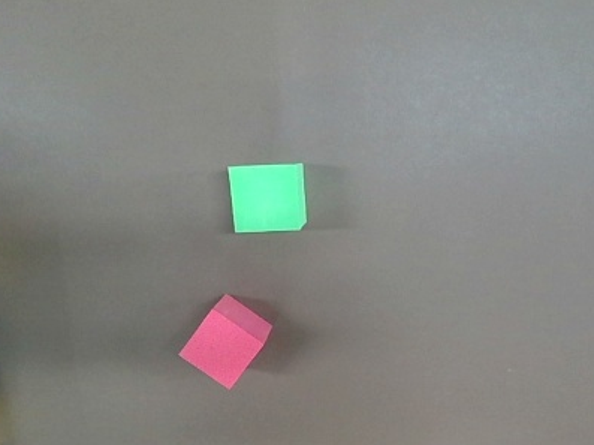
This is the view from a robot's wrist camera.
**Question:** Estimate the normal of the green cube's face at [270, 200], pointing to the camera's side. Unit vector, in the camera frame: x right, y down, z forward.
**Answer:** [-0.10, 0.12, -0.99]

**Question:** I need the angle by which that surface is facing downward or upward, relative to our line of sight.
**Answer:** down by 5°

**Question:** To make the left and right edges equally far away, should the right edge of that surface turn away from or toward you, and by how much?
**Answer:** turn it away from me by 8°

